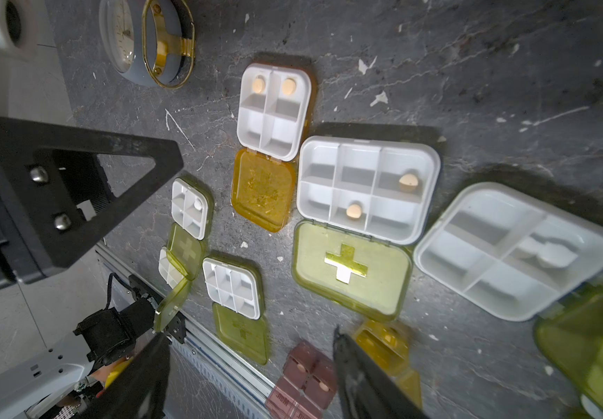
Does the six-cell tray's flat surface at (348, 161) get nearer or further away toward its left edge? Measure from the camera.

Further away.

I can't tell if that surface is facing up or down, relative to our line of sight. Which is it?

Down.

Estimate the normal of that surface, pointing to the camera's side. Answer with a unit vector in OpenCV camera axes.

(-0.33, 0.34, -0.88)

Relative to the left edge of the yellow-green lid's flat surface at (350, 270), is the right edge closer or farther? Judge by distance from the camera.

Closer.

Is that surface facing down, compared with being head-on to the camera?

Yes.

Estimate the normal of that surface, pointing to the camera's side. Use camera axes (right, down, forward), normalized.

(-0.41, 0.34, -0.85)

